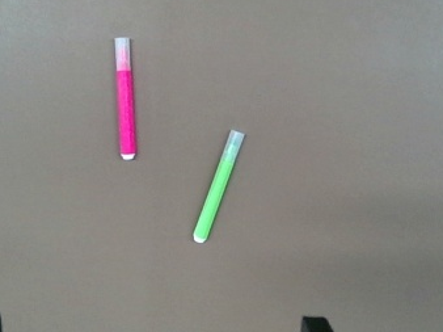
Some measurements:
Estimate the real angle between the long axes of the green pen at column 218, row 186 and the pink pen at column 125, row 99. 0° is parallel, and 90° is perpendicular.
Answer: 22 degrees
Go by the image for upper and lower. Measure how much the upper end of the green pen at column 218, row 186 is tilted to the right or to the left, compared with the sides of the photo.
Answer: To the right by 20 degrees
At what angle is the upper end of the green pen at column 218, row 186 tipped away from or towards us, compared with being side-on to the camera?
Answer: Towards us by 11 degrees
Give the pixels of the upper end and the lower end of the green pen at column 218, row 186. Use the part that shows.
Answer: column 238, row 131 and column 198, row 242
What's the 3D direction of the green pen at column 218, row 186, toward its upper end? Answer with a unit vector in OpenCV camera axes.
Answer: x=0.33, y=-0.93, z=-0.15
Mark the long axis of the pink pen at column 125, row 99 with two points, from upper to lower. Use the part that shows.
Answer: column 122, row 38 and column 128, row 159
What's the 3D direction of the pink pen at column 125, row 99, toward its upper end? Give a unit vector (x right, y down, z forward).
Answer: x=-0.03, y=-0.99, z=-0.16
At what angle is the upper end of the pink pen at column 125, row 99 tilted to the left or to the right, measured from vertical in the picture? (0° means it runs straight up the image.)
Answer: To the left by 3 degrees
